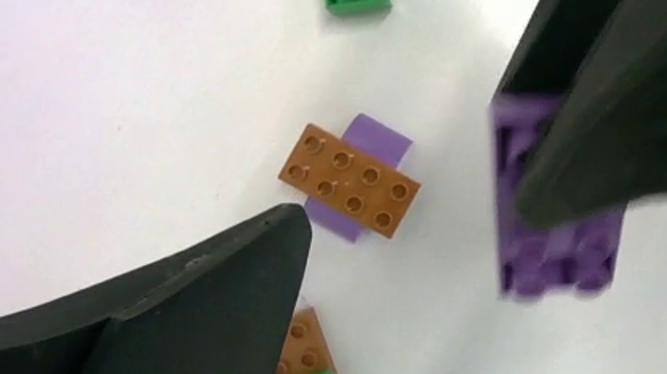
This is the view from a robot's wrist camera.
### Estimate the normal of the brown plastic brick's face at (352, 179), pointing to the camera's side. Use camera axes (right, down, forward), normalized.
(-0.18, 0.05, -0.98)

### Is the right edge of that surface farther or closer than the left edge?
Closer.

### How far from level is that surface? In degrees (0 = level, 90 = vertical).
1°.

